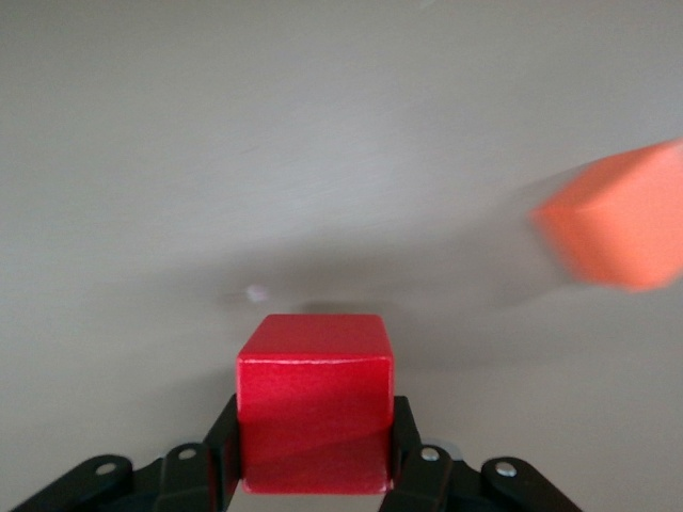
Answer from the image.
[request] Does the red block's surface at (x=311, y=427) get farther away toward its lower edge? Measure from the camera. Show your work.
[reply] Normal (right, down, forward): (-0.01, 0.08, -1.00)
Result: yes
